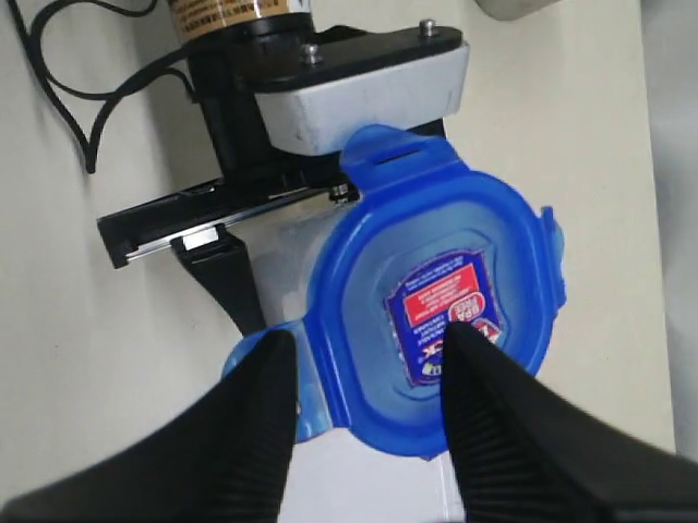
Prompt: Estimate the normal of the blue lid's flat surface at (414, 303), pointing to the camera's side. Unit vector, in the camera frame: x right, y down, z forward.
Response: x=0.46, y=0.04, z=-0.89

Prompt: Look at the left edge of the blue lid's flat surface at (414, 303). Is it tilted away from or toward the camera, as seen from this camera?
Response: toward the camera

